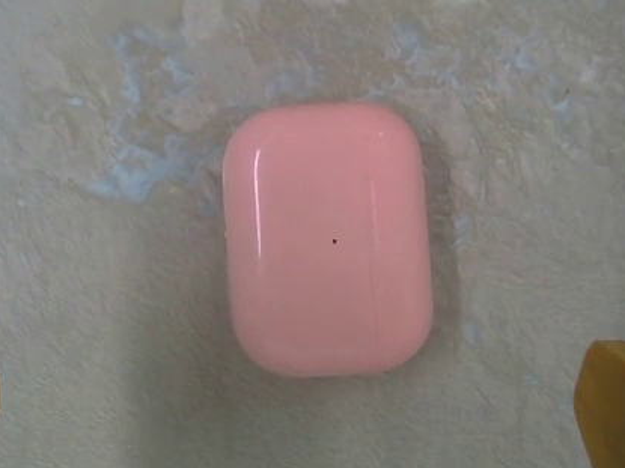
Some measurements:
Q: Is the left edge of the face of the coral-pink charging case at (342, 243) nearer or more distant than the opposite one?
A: nearer
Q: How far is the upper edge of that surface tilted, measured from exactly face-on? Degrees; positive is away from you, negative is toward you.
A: -5
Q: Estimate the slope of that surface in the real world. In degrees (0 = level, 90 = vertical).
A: 1 degree
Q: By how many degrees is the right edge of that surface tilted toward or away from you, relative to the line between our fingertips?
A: 4 degrees away
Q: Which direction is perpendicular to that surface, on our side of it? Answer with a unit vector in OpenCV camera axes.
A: [0.11, 0.07, -0.99]
